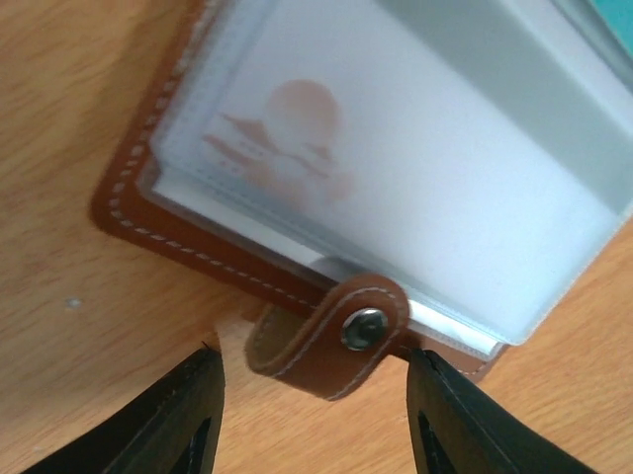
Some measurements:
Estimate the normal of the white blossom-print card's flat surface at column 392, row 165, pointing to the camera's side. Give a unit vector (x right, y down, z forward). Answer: [0.24, 0.34, -0.91]
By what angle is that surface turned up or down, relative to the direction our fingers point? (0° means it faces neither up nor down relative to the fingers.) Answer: Up by 6°
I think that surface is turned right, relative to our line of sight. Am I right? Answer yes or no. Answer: Yes
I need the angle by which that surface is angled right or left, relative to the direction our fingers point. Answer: Right by 14°
